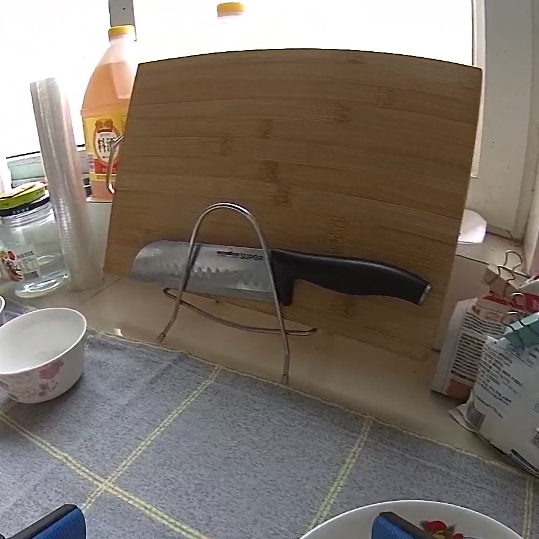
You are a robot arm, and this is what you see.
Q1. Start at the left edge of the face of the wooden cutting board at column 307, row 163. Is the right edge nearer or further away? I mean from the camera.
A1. Nearer.

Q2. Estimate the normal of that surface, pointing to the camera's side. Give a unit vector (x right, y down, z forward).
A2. (-0.44, -0.01, -0.90)

